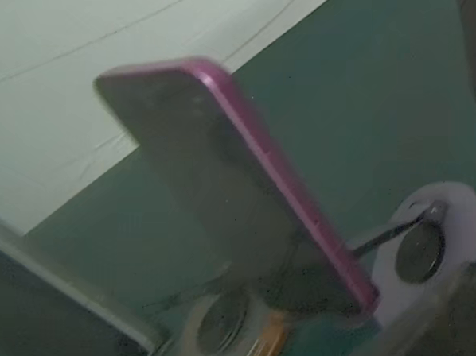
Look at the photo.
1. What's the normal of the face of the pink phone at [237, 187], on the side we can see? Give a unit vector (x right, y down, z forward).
(-0.66, 0.62, -0.42)
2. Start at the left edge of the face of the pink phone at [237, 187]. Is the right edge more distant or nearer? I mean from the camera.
Nearer.
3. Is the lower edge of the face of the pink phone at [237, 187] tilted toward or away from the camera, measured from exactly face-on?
Away.
